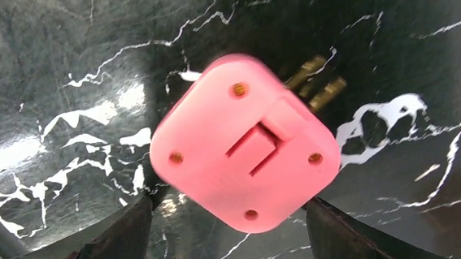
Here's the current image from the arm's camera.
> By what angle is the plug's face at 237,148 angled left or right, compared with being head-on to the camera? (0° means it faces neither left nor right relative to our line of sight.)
0°
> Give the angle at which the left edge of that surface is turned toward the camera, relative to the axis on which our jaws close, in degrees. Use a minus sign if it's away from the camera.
-1
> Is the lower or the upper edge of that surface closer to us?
Upper
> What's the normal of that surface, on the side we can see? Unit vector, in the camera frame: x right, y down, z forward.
x=-0.02, y=0.41, z=-0.91
